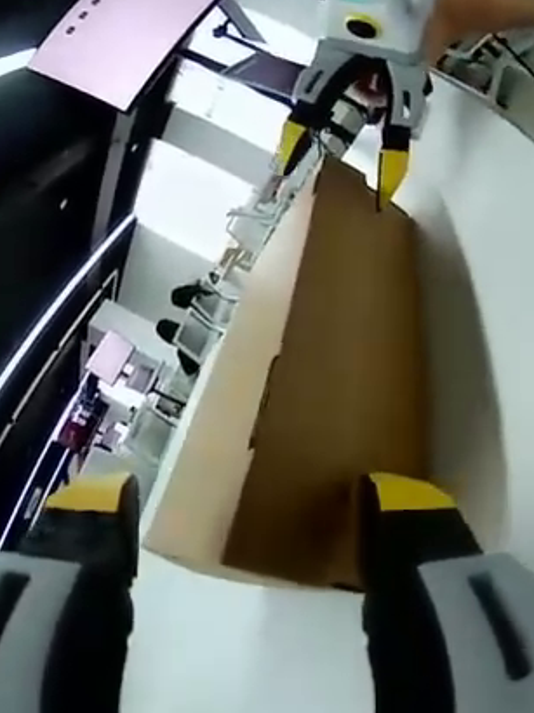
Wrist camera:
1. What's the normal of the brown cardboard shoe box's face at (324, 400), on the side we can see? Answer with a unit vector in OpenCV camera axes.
(0.51, -0.40, -0.76)
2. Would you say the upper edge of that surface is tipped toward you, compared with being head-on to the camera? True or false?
False.
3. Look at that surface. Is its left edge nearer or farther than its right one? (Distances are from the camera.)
Nearer.
